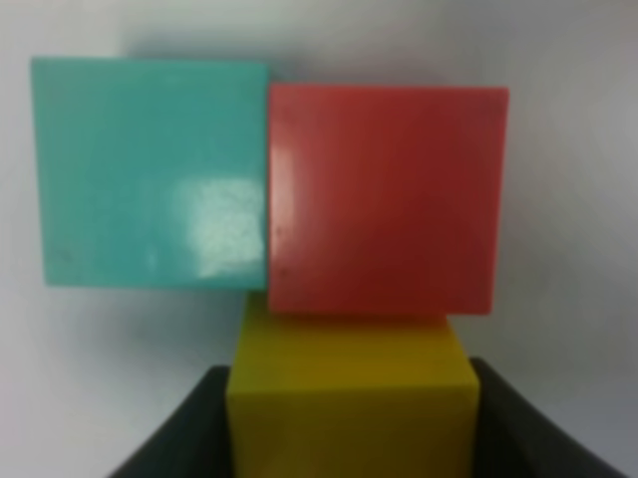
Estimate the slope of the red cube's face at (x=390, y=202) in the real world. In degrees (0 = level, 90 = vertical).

1 degree.

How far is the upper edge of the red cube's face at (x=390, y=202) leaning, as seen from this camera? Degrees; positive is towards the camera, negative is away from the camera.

6

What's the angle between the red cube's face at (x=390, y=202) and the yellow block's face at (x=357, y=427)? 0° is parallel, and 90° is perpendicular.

7 degrees.

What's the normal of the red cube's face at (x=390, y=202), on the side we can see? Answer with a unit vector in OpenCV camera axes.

[-0.02, 0.17, -0.99]

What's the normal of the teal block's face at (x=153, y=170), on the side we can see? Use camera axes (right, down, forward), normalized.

[-0.01, 0.15, -0.99]

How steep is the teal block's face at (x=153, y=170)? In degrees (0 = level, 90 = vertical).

2 degrees.

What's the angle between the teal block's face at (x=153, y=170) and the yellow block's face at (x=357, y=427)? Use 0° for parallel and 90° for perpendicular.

8 degrees.

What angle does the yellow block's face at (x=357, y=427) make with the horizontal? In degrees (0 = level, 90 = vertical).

8 degrees.

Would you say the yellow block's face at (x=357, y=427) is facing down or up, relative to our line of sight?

Down.

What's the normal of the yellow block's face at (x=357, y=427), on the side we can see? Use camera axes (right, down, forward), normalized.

[0.06, 0.26, -0.96]

